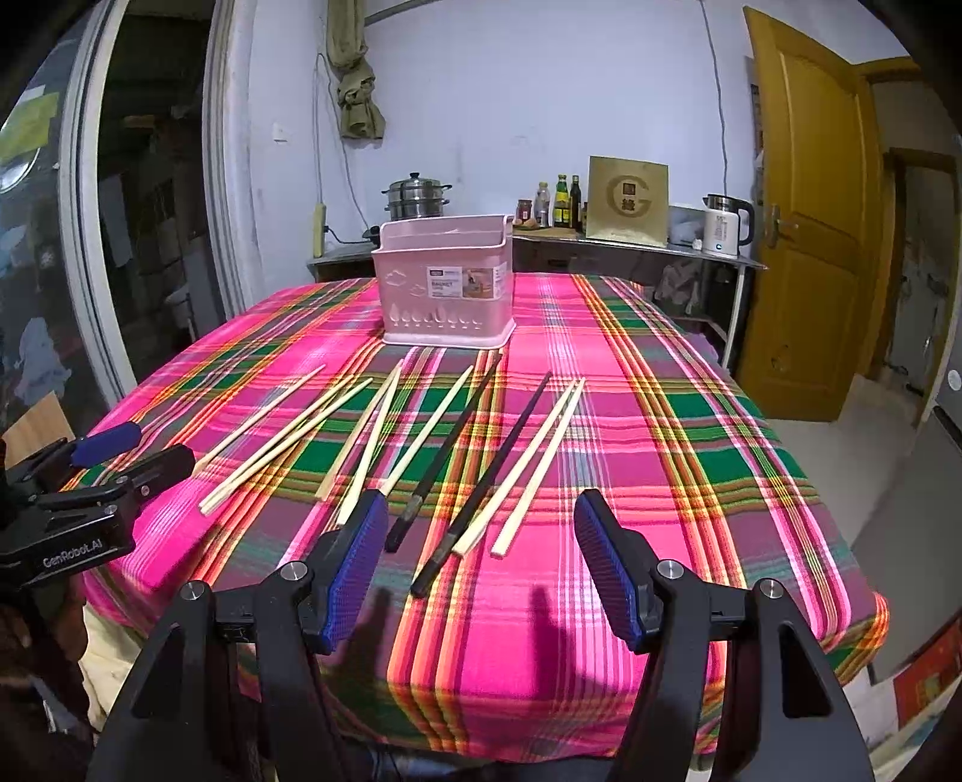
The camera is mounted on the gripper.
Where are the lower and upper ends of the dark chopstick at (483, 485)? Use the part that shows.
(413, 596) and (549, 372)
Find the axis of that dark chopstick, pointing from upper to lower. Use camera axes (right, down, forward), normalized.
(-0.40, 0.47, -0.79)
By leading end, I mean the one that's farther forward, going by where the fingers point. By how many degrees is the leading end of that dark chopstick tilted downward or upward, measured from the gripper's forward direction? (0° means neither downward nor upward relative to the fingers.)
18° upward
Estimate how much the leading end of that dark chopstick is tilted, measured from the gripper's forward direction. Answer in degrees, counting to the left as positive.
-25
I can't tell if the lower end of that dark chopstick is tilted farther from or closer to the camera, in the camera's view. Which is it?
closer to the camera
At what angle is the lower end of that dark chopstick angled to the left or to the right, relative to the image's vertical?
31° to the left
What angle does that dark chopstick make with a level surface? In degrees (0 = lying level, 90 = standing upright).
1°
